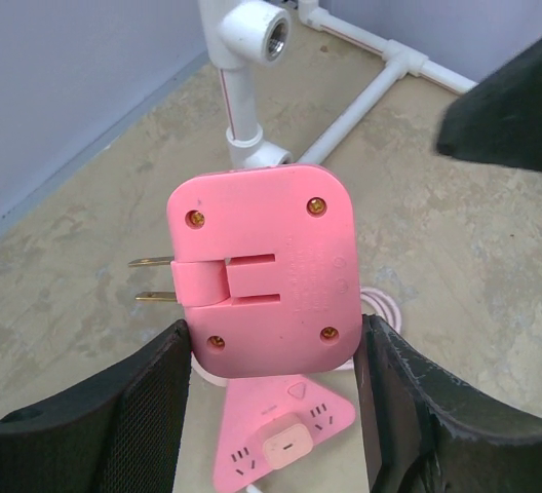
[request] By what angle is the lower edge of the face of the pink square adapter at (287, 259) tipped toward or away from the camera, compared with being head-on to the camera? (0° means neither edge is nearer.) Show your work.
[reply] Normal (right, down, forward): x=-0.10, y=0.23, z=-0.97
Result: Away from the camera by 15°.
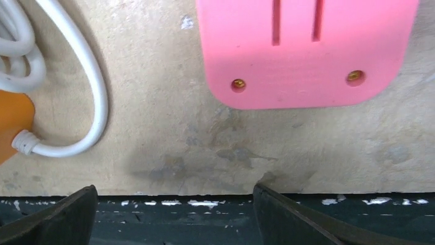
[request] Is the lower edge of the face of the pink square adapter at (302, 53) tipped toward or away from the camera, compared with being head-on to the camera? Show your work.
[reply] Normal (right, down, forward): x=-0.14, y=0.47, z=-0.87
Result: Away from the camera.
